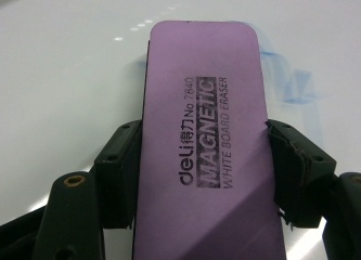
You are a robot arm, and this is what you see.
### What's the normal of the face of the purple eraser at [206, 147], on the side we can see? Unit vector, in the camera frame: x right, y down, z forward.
(0.02, -0.35, -0.94)

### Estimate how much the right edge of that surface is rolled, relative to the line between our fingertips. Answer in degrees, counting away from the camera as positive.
1

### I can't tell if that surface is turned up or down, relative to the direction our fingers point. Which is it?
Up.

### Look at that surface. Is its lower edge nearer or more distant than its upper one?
Nearer.

